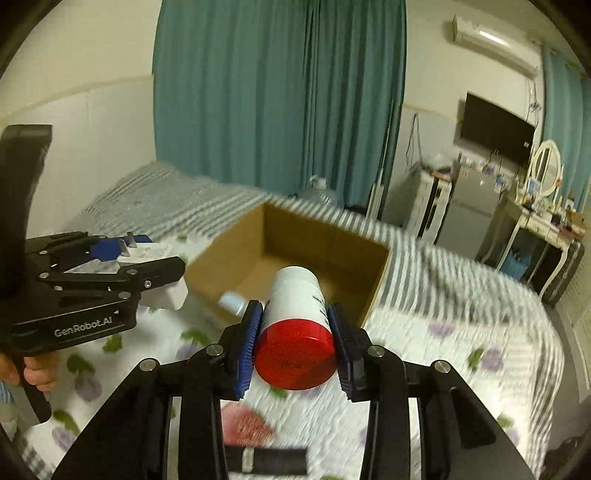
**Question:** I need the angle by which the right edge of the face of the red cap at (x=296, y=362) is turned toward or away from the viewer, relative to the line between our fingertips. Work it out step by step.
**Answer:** Normal (right, down, forward): x=0.01, y=0.33, z=-0.95
Line between the fingertips: x=1.00, y=0.00, z=0.00
Result: 0 deg

